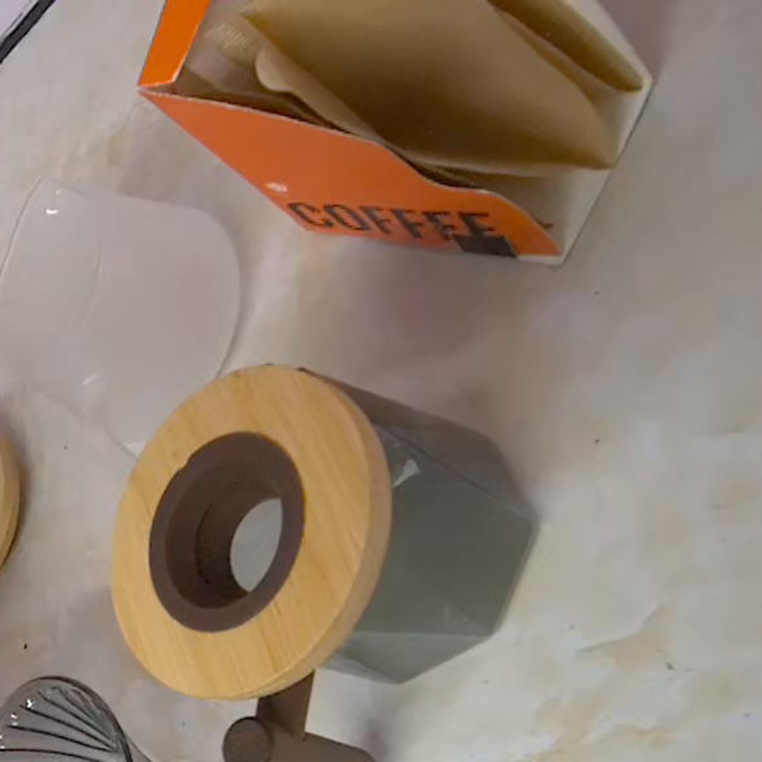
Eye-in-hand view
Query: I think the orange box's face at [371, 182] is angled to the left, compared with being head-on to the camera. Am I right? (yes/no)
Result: Yes.
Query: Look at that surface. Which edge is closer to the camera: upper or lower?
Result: The upper edge.
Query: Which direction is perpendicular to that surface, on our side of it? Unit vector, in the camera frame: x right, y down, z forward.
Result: (-0.38, 0.91, -0.16)
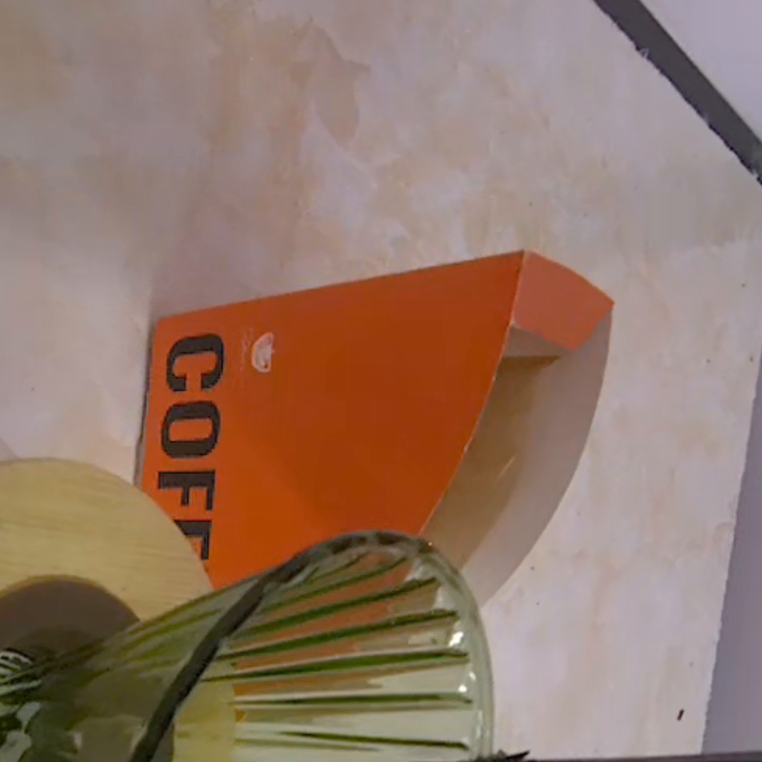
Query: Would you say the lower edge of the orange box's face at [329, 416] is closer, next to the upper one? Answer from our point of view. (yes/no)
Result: Yes.
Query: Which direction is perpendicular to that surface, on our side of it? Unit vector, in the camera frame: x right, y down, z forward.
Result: (-0.53, -0.22, -0.82)
